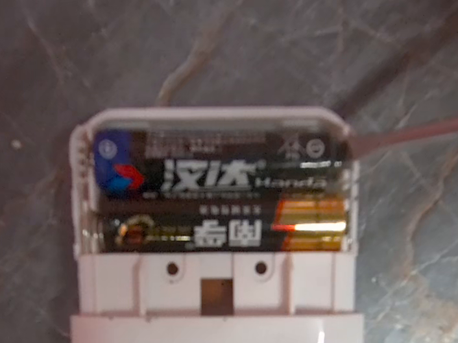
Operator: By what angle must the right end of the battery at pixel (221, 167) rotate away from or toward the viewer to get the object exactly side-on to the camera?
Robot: turn it toward the viewer by 2°
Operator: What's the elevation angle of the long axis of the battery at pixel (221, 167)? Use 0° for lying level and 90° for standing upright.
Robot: 2°
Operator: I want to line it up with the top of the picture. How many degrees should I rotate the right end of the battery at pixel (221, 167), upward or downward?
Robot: 0°
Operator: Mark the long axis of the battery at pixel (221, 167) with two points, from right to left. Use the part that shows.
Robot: (348, 168) and (93, 166)
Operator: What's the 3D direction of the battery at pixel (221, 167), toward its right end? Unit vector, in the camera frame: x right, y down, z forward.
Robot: [1.00, 0.01, 0.05]
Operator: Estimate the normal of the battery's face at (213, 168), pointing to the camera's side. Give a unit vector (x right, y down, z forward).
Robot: [0.04, -0.38, -0.92]
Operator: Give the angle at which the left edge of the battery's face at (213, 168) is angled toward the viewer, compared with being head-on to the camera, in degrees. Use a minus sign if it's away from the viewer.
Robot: 1
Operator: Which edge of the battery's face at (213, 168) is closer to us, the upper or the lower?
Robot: lower
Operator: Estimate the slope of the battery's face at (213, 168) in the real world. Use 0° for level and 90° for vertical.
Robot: 11°
